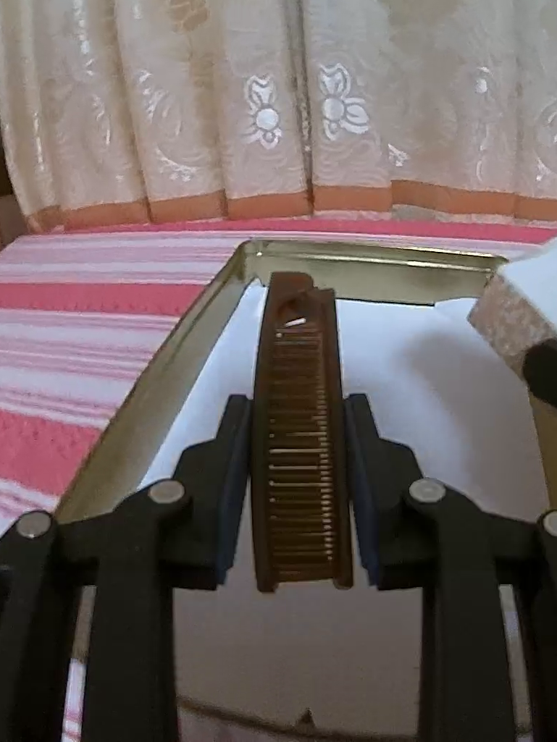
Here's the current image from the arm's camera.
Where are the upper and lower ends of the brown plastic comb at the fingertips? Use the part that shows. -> (295, 272) and (303, 591)
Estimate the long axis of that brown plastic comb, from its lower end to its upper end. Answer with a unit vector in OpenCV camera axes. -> (0.00, -0.85, 0.53)
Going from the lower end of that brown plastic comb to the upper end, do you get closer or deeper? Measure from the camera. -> Deeper
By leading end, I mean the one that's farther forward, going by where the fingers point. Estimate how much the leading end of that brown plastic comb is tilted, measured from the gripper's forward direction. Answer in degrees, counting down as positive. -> -33
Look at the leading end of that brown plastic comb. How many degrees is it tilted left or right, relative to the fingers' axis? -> 1° left
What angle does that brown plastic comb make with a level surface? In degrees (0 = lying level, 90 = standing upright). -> 18°
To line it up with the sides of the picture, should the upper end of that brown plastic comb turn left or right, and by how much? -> Turn it 1° right
